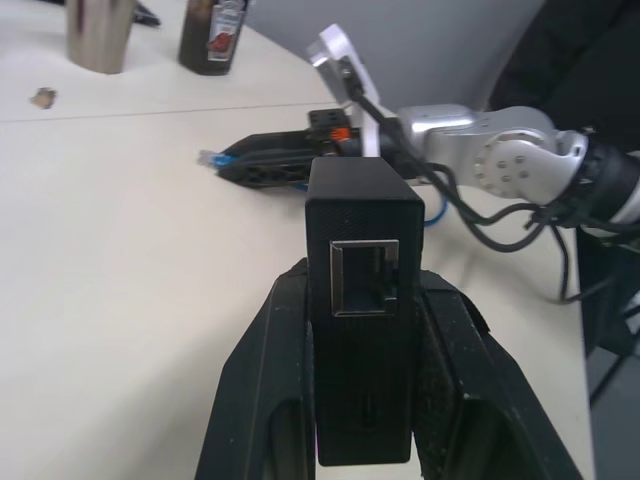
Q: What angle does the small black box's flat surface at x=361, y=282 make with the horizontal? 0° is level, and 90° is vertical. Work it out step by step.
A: Normal (right, down, forward): x=-0.01, y=0.11, z=-0.99
Up: x=0.39, y=-0.75, z=-0.53
Result: 64°.
